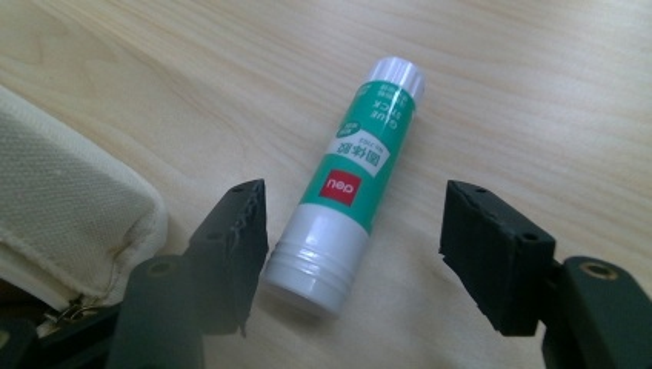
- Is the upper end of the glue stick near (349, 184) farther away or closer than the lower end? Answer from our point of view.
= farther away
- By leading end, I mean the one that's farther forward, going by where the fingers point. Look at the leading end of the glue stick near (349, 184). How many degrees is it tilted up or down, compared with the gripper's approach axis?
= 44 degrees up
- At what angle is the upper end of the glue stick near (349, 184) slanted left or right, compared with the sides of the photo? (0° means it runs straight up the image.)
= 23 degrees right
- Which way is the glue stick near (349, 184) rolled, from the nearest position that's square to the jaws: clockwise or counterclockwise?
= clockwise
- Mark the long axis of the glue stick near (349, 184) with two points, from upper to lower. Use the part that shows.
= (402, 59) and (297, 306)
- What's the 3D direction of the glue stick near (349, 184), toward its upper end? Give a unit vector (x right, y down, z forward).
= x=0.37, y=-0.82, z=0.44
